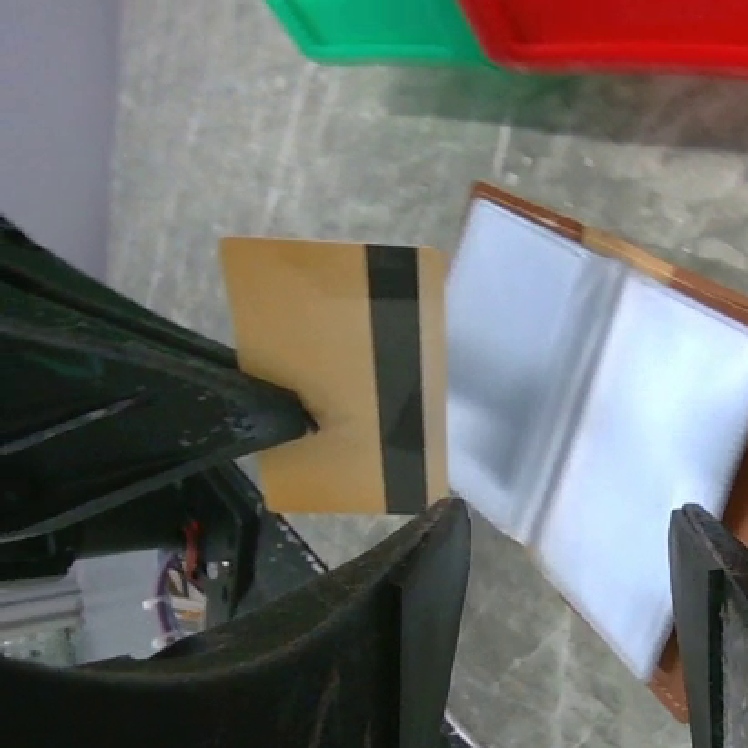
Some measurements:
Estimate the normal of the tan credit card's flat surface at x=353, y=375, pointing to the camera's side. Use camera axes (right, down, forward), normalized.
x=-0.17, y=0.47, z=-0.87
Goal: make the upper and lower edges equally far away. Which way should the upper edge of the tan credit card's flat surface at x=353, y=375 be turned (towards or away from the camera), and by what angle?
Turn it 29° away from the camera
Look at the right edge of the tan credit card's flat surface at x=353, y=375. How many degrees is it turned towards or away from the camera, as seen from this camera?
13° towards
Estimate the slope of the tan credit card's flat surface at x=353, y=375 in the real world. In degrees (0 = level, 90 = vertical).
55°
